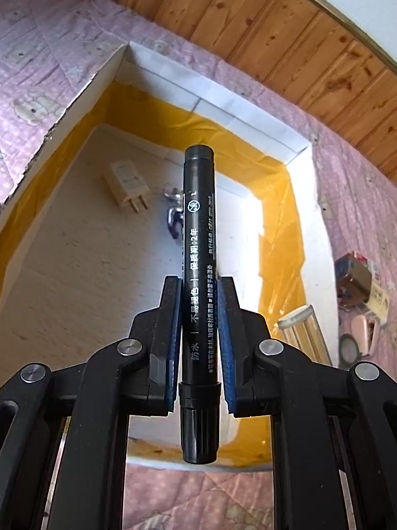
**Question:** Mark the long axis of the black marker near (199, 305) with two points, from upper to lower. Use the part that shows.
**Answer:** (199, 144) and (198, 463)

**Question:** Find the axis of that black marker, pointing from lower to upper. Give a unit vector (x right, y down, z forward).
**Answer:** x=0.00, y=-0.97, z=0.24

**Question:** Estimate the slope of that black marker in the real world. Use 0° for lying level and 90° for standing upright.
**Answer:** 10°.

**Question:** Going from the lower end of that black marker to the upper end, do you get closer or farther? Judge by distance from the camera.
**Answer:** Farther.

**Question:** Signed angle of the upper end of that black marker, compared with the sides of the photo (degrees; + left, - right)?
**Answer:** 0

